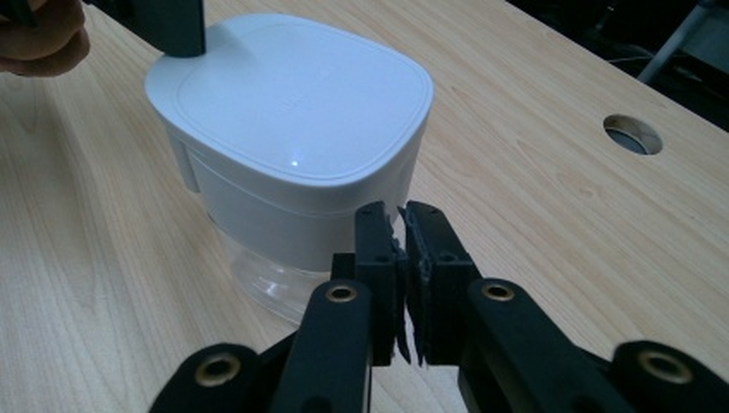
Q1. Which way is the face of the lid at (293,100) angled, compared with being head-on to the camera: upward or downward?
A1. Upward

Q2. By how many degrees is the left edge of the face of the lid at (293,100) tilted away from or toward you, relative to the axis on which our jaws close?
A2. Toward me by 6°

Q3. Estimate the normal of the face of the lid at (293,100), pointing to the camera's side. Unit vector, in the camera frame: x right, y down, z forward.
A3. [0.11, -0.56, -0.82]

